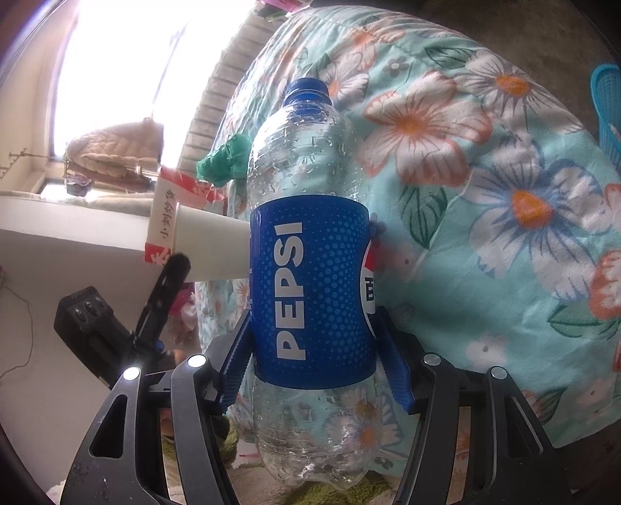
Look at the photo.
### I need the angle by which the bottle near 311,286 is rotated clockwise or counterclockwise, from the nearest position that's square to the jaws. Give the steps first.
Ends: upper 304,77; lower 322,490
Axis, lower to upper (right, down, forward): x=-0.04, y=-0.97, z=0.22
Fingers: x=0.03, y=-0.25, z=0.97
Result: 3° counterclockwise.

